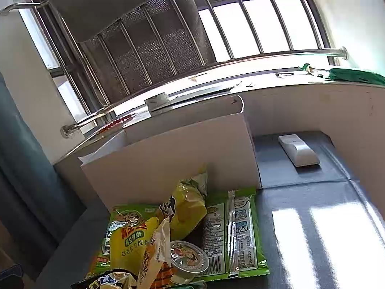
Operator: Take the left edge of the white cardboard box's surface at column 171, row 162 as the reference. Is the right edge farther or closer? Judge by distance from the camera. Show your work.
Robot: Normal (right, down, forward): x=-0.18, y=0.35, z=-0.92
Result: Closer
